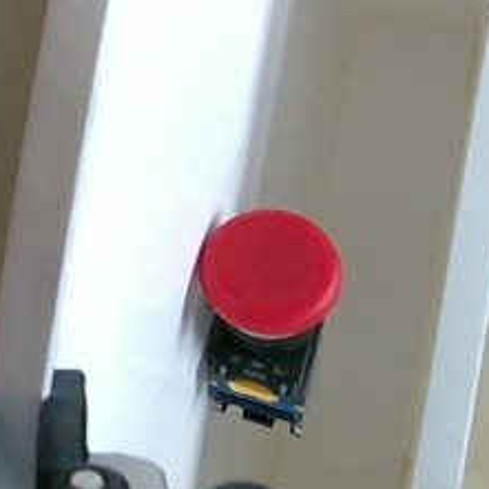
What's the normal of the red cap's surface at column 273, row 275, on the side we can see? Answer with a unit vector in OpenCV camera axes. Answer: (0.03, -0.47, -0.88)
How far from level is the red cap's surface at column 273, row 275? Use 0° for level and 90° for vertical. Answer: 86°
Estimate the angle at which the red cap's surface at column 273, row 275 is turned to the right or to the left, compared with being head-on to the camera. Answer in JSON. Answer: {"direction": "right", "degrees": 4}
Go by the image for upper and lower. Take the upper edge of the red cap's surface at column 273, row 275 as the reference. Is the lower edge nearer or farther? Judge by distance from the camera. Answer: nearer
